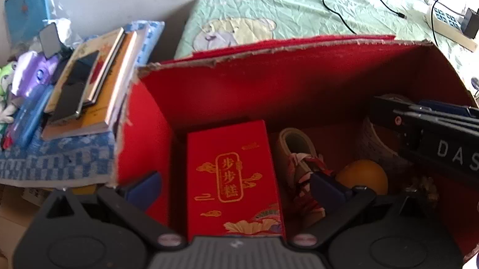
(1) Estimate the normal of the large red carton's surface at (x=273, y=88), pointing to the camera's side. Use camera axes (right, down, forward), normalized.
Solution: (0.09, 0.85, -0.52)
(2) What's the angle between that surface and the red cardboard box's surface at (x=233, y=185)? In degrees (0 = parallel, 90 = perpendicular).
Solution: 90°
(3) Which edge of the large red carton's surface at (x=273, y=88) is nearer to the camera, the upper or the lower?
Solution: upper
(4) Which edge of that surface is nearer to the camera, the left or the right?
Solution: left
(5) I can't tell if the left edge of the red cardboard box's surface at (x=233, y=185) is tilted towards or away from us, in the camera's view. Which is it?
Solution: away
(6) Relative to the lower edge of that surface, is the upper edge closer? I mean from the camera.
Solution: nope
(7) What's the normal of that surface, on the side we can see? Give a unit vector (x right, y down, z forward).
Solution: (-0.14, -0.50, -0.86)
